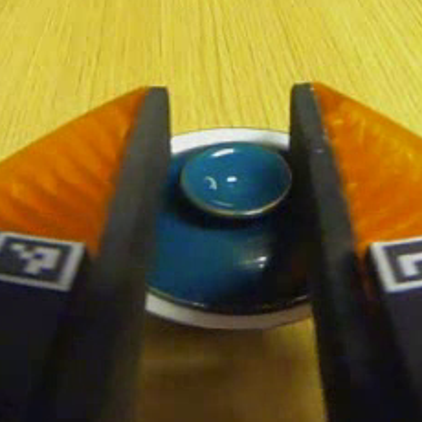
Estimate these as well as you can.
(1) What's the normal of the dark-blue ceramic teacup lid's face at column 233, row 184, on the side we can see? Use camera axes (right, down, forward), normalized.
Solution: (0.05, -0.48, -0.87)
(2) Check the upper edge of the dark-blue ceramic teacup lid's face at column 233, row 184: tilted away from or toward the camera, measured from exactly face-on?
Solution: Away from the camera
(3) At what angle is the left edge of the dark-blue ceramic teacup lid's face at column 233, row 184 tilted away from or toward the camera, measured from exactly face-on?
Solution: 5° toward the camera
